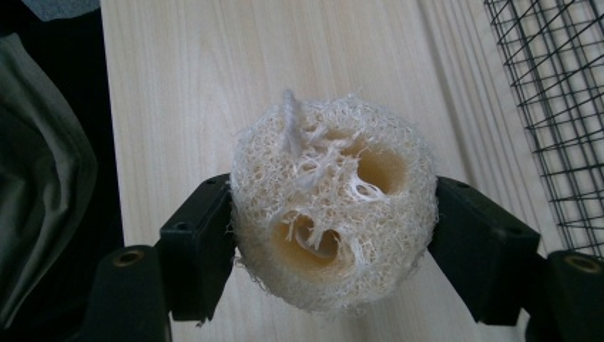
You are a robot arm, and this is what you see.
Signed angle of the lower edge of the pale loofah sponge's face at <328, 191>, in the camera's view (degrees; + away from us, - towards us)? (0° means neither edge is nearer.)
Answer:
4
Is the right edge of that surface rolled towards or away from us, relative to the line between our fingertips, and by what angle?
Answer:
1 degree away from us
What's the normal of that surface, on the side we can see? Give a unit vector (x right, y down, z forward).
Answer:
x=0.02, y=0.01, z=-1.00
